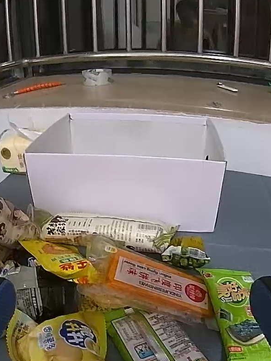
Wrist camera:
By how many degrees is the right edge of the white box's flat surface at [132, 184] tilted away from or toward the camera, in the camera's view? toward by 8 degrees
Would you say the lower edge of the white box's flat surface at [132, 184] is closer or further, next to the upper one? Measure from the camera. further
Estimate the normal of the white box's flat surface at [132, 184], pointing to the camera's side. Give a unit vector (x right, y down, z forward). (-0.11, 0.48, -0.87)
